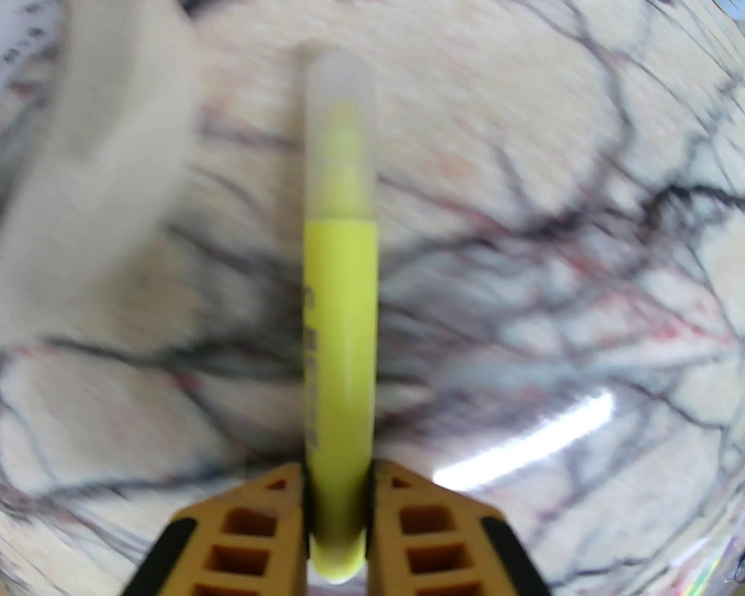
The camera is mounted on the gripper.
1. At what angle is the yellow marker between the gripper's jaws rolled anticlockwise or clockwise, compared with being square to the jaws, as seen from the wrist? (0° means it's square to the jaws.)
1 deg clockwise.
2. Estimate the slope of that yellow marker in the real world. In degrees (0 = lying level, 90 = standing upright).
3 deg.
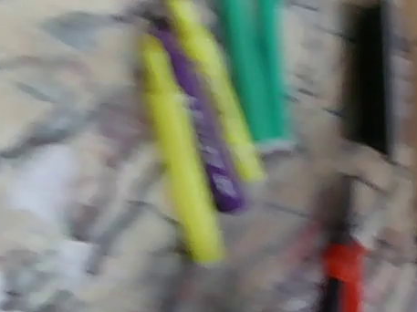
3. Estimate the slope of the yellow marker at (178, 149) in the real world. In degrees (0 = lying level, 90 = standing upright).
0 deg.
